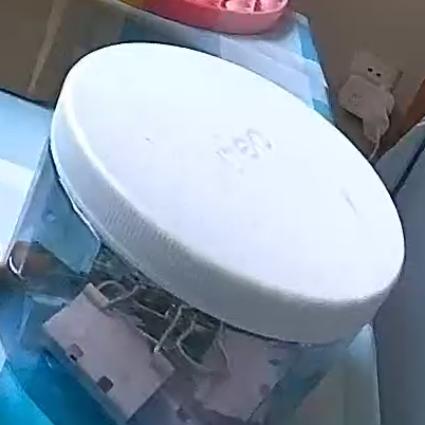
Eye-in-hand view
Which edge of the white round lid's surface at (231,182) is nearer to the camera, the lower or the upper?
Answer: Lower.
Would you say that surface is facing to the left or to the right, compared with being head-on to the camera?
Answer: Right.
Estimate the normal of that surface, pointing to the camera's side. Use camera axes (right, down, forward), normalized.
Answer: (0.40, -0.73, -0.56)
